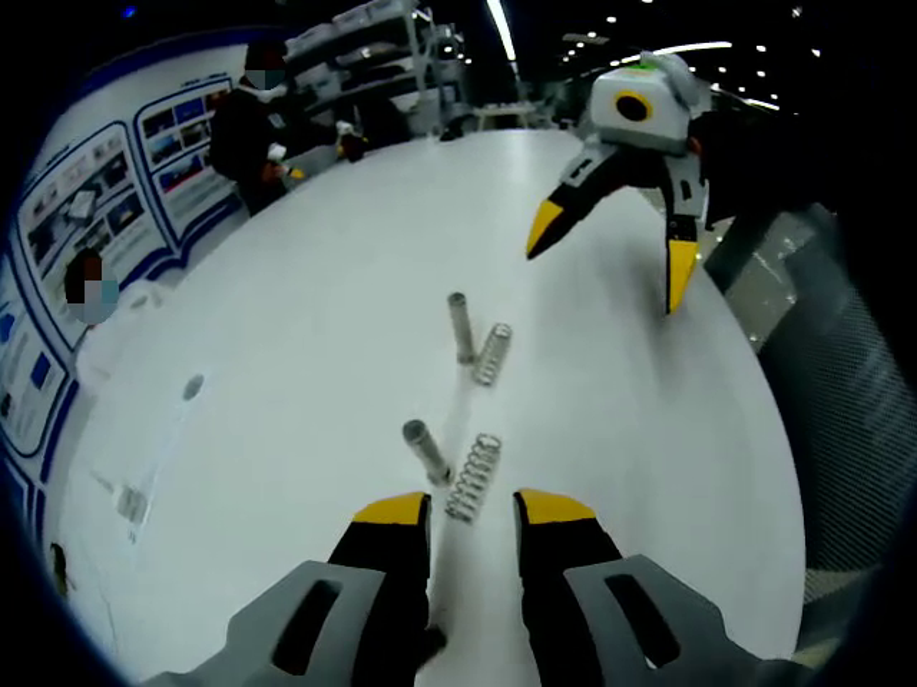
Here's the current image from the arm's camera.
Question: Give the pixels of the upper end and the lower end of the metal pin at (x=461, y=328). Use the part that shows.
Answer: (x=455, y=292) and (x=468, y=364)

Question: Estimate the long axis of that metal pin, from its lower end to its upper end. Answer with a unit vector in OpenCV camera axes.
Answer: [-0.14, -0.69, -0.71]

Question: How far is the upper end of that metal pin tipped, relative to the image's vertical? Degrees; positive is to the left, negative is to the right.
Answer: 10

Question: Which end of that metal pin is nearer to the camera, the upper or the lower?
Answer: the upper end

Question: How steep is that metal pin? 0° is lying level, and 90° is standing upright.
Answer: 89°

